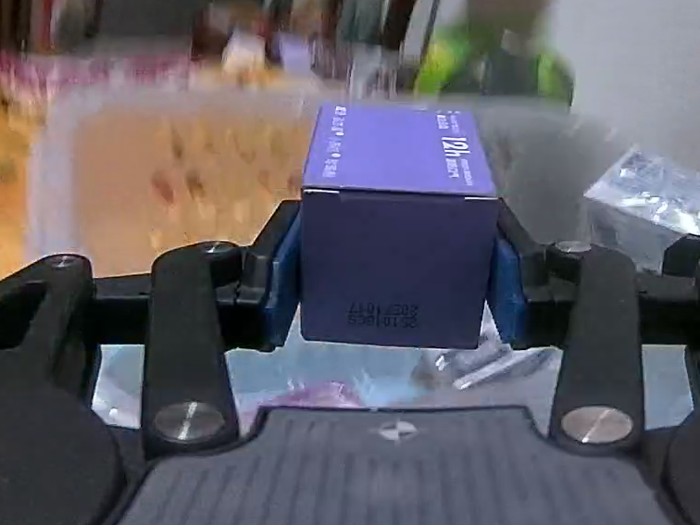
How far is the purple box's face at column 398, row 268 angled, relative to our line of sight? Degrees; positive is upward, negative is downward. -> -29
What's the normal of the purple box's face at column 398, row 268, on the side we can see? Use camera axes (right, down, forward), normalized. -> [-0.08, 0.48, -0.87]
